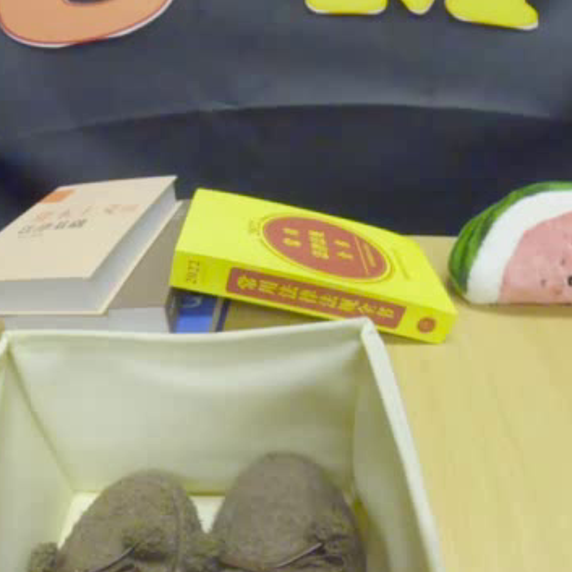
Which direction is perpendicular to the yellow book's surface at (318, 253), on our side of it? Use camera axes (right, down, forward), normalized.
(0.27, -0.81, -0.52)
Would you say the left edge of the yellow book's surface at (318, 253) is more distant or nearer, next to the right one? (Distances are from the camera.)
nearer
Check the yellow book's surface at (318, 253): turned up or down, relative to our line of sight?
up
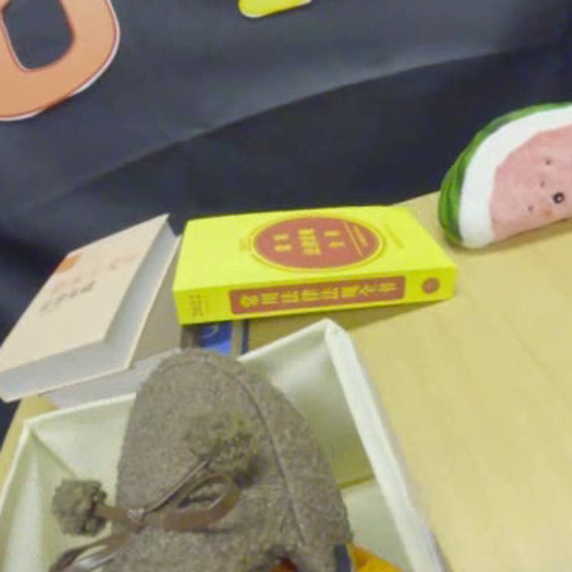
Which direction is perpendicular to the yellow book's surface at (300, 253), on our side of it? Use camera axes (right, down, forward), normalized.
(-0.04, -0.83, -0.55)
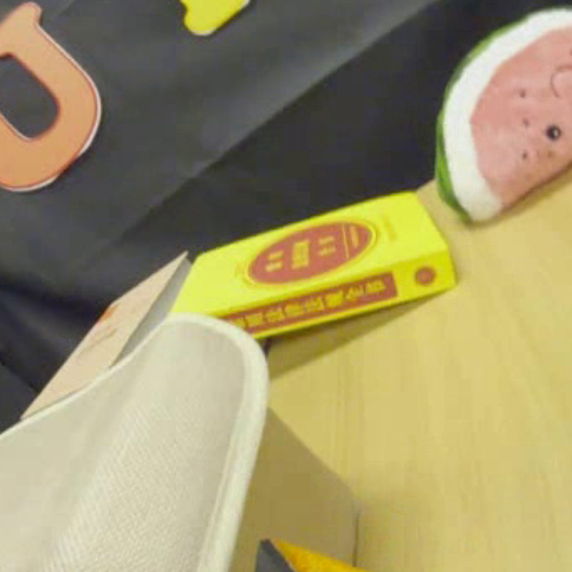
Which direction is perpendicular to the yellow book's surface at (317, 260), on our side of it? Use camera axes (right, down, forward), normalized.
(-0.34, -0.82, -0.46)
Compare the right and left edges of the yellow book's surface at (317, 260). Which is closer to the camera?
the right edge
